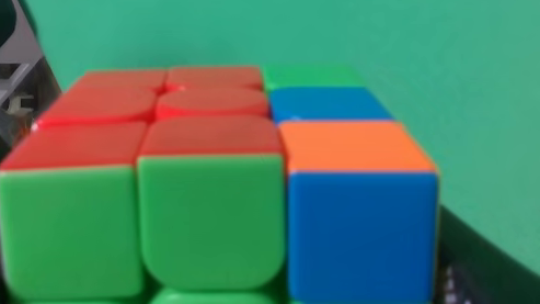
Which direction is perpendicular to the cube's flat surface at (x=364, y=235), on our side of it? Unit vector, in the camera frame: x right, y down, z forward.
x=0.06, y=0.33, z=-0.94
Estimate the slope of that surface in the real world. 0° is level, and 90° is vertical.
33 degrees
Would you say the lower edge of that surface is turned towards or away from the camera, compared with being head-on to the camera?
away
